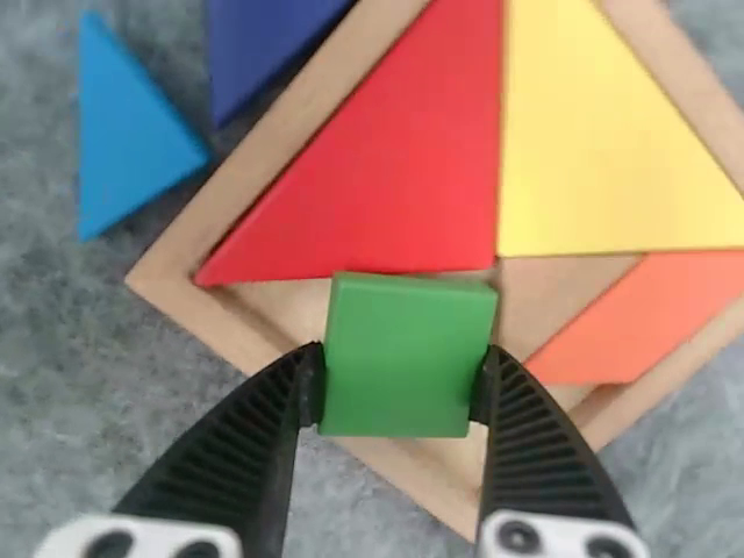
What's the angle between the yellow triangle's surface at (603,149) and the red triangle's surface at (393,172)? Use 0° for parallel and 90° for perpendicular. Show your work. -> Normal (right, down, forward): [0.08, 0.30, -0.95]
Other normal: [0.08, 0.31, -0.95]
Result: 0 degrees
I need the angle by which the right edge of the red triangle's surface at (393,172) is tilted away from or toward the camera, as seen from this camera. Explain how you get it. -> Normal (right, down, forward): [0.08, 0.31, -0.95]
Result: 7 degrees away
